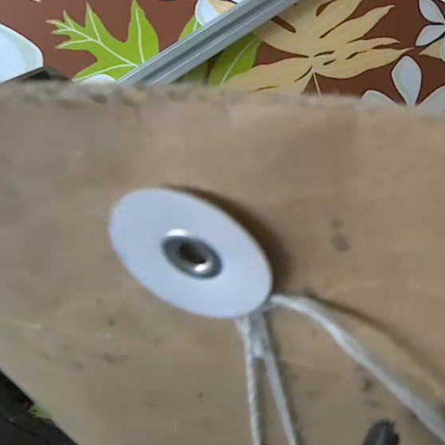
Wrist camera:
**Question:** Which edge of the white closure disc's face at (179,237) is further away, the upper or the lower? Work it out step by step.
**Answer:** Normal (right, down, forward): [-0.55, 0.63, -0.55]
Result: lower

